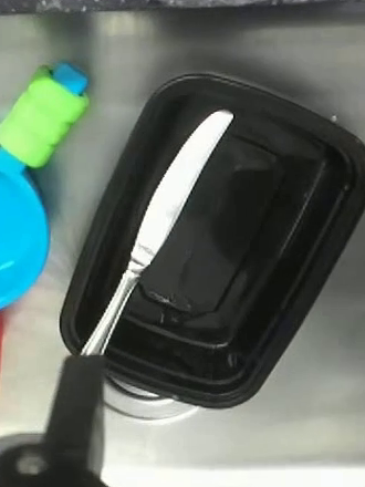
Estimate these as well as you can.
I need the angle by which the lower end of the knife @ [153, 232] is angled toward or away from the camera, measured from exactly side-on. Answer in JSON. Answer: {"direction": "away", "degrees": 9}
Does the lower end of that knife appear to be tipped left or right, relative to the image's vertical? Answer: Left.
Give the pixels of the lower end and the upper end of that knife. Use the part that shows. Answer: [89, 357] and [219, 106]
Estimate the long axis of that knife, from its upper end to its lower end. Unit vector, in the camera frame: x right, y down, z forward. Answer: x=-0.46, y=0.87, z=0.15
